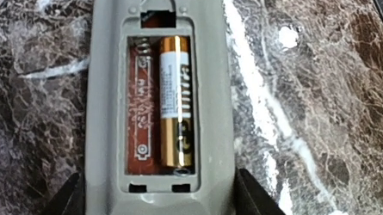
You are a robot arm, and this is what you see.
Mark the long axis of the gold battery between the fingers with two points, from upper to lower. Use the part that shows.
173,36 and 178,169
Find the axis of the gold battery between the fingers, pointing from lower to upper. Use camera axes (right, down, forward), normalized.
(-0.05, -0.99, 0.11)
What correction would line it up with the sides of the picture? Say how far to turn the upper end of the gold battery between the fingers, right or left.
Turn it 2 deg right.
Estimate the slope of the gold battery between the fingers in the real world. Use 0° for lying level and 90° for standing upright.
1 deg.
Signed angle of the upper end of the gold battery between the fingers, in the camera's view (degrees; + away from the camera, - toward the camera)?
8
